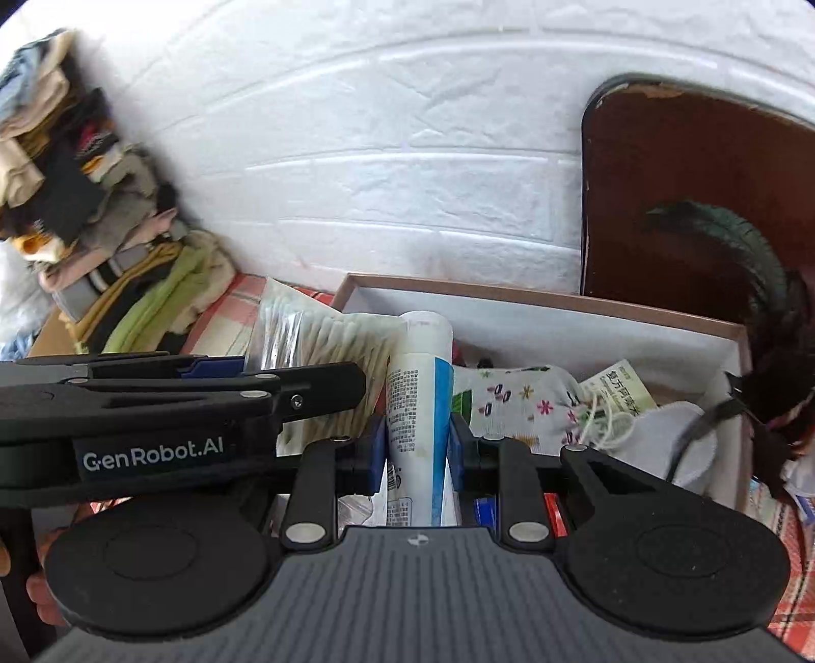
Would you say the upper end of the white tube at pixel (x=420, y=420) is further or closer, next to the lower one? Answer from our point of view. further
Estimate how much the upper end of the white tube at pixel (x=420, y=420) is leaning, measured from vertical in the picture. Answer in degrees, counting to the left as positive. -3
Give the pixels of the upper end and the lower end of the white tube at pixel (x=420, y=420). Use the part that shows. (x=426, y=311) and (x=414, y=528)
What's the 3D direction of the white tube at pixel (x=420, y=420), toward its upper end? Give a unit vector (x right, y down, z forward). (0.07, -0.92, 0.38)
